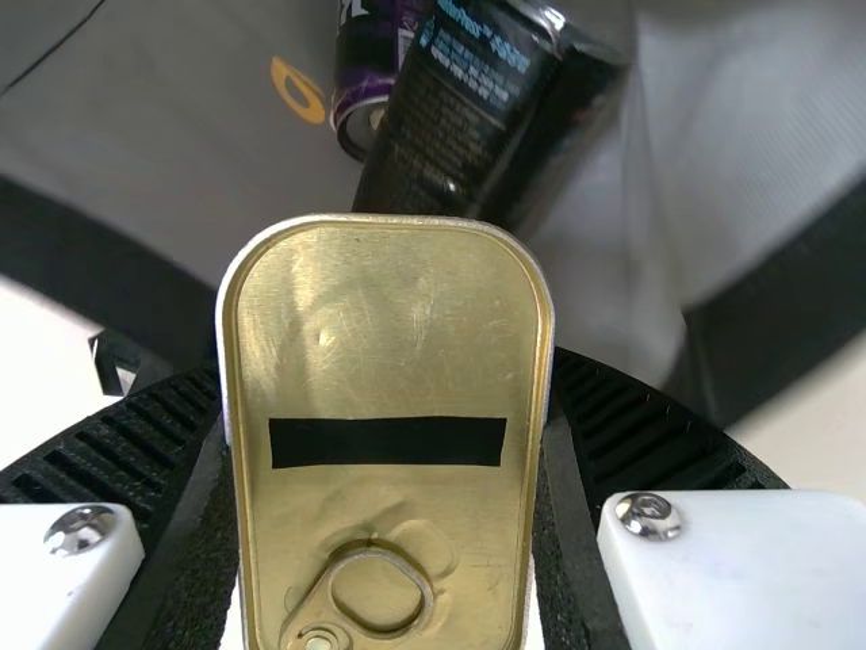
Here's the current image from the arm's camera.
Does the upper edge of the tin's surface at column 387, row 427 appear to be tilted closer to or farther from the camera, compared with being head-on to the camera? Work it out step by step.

Normal (right, down, forward): x=0.08, y=0.14, z=-0.99
Result: Closer to the camera

